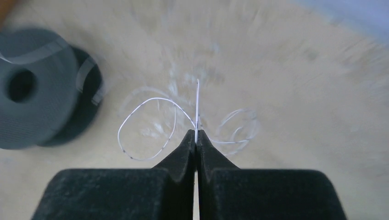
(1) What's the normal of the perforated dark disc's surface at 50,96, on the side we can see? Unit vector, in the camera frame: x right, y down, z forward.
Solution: x=-0.14, y=-0.13, z=-0.98
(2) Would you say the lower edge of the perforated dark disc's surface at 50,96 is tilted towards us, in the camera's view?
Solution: Yes
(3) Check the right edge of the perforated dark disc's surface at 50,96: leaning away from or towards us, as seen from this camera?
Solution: Towards
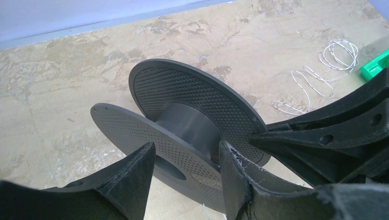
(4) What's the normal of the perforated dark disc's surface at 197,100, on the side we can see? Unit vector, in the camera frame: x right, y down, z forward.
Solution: x=-0.43, y=0.70, z=-0.57
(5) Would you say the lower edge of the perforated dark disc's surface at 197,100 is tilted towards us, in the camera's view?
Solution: No
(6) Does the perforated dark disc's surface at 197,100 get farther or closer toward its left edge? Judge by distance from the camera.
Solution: Farther
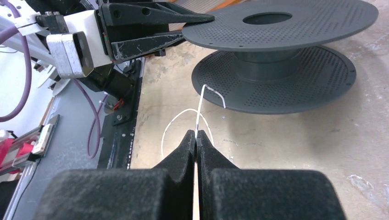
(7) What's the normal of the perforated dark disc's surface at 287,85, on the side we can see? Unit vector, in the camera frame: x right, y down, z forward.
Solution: x=-0.17, y=-0.76, z=-0.63
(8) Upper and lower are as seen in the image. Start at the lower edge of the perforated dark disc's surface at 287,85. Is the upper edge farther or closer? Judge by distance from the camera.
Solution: Farther
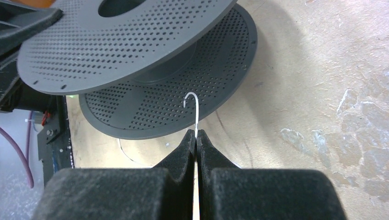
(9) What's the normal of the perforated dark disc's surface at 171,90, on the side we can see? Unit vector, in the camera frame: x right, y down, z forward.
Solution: x=-0.35, y=-0.46, z=-0.82
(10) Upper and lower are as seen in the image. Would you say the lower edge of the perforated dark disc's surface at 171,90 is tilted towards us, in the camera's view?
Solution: Yes
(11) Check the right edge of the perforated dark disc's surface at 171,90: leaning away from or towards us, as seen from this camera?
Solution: Towards
